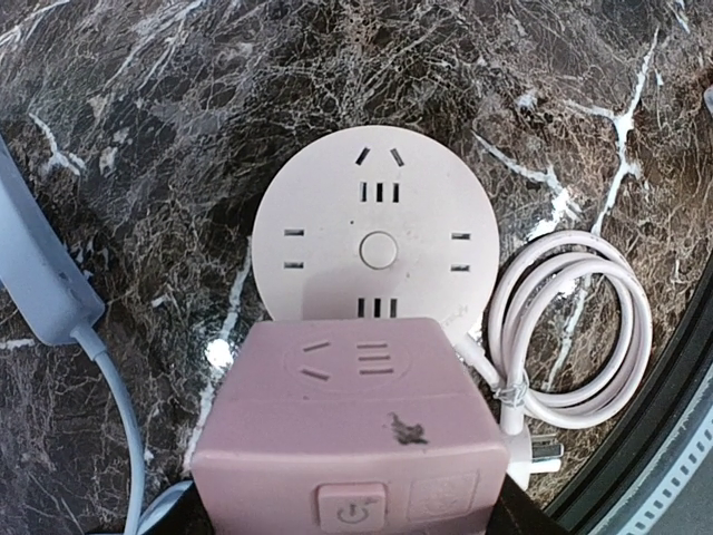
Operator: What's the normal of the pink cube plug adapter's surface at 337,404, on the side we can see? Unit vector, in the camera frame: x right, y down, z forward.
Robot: [-0.01, -0.96, -0.29]
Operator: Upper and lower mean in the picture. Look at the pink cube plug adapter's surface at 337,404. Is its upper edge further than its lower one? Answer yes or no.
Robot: Yes.
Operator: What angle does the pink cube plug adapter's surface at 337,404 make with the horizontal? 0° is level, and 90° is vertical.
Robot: 77 deg.
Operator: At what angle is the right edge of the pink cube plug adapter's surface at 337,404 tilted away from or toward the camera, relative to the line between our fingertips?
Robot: 0 deg.
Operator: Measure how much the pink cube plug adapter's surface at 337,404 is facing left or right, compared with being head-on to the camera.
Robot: Left by 3 deg.
